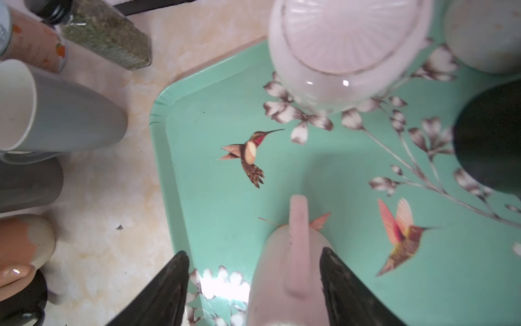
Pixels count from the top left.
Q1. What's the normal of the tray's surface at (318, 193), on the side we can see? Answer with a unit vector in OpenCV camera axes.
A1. (-0.22, 0.02, -0.97)

